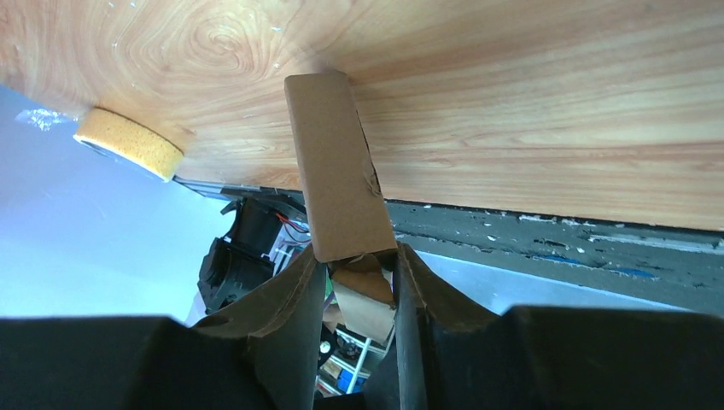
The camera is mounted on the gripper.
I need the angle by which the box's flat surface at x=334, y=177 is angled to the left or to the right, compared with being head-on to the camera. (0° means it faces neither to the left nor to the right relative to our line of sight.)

to the right by 1 degree

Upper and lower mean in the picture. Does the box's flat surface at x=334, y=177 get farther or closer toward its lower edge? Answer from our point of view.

closer

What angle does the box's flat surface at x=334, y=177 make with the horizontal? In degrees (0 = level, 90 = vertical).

83 degrees

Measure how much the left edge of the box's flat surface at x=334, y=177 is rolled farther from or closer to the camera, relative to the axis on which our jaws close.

closer to the camera by 5 degrees

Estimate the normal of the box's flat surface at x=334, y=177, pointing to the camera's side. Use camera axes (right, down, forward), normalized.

(0.08, -0.38, -0.92)

